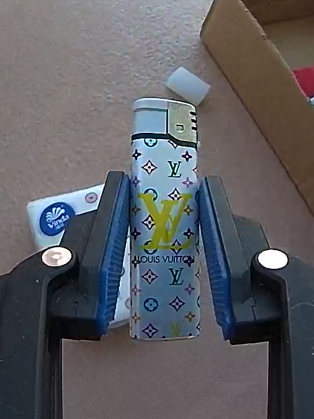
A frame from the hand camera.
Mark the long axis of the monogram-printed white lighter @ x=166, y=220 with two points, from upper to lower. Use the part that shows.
x=164, y=98 and x=168, y=340
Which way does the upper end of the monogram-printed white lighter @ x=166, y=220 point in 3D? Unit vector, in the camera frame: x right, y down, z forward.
(-0.01, -0.99, 0.12)
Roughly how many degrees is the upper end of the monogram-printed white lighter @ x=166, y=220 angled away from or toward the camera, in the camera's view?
6° away
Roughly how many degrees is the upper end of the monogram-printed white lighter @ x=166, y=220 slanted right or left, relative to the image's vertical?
1° left
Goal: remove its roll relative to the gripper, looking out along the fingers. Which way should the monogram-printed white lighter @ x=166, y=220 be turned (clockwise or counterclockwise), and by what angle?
turn it 1° clockwise
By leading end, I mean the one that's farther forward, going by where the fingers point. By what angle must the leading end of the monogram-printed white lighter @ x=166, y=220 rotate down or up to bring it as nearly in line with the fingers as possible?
turn it 49° down
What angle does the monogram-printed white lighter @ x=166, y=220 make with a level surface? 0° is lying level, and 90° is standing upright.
11°
